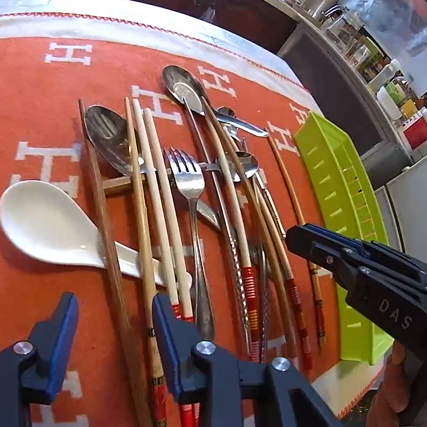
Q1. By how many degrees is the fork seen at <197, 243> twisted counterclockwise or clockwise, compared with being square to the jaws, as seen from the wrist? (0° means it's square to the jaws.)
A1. Counterclockwise by 4°.

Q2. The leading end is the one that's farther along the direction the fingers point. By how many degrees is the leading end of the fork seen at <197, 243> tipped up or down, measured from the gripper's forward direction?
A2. Up by 64°.

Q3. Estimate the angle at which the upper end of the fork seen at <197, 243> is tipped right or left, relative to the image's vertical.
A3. Left by 6°.

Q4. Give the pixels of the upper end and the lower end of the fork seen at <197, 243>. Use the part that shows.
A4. <182, 145> and <203, 341>

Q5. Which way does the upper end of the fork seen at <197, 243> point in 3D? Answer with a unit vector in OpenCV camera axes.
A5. [-0.14, -0.97, 0.21]

